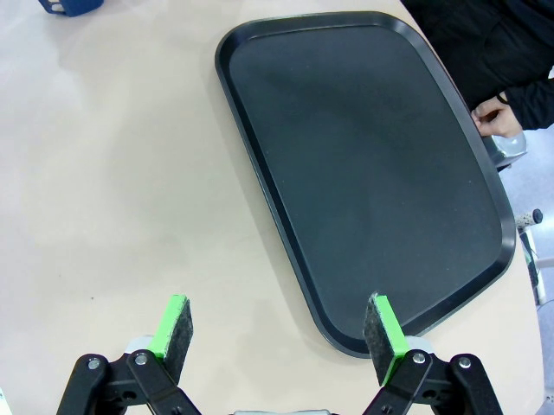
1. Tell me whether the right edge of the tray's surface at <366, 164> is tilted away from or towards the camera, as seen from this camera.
away from the camera
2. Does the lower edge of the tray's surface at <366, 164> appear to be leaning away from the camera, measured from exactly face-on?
no
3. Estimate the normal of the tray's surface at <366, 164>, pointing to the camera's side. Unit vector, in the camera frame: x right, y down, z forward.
(0.16, -0.23, -0.96)
